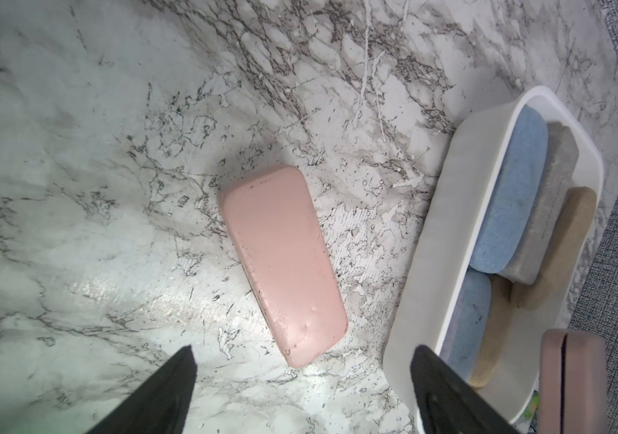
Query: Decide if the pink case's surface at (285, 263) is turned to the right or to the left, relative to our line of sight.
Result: right
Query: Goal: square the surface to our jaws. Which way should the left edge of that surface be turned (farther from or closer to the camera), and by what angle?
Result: turn it 23° farther from the camera
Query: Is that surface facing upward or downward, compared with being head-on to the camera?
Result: down
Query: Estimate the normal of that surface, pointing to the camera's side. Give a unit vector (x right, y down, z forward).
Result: (0.43, 0.15, -0.89)
